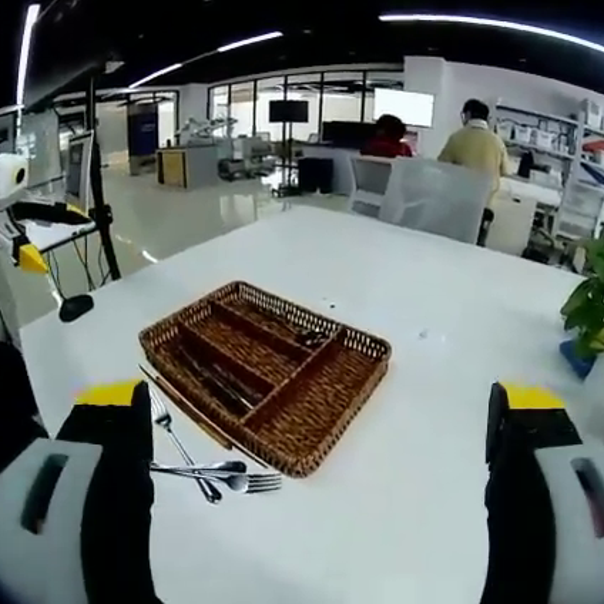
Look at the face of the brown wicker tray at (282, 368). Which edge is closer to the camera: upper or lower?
Lower
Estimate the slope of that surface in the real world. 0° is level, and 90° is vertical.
1°
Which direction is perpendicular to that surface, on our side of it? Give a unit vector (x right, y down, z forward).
[0.01, -0.81, -0.58]
